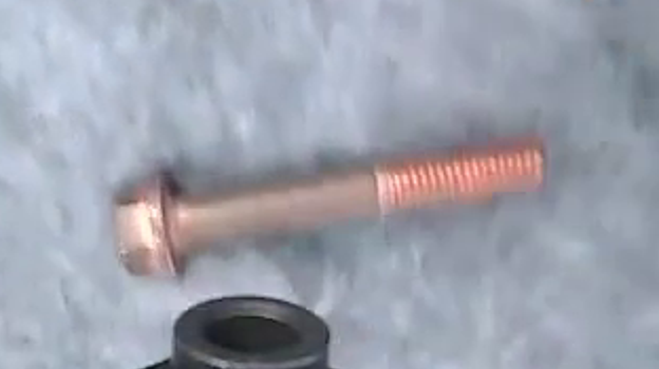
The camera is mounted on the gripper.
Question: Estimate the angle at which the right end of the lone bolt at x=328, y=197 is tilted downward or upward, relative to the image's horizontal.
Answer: up by 11°

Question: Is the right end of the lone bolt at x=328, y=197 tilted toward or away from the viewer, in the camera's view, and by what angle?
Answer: toward by 8°

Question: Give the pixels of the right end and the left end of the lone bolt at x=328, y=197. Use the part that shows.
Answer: x=545, y=157 and x=115, y=238

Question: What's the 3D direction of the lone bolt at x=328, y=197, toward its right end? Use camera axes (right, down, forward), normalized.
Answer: [0.98, -0.19, -0.12]

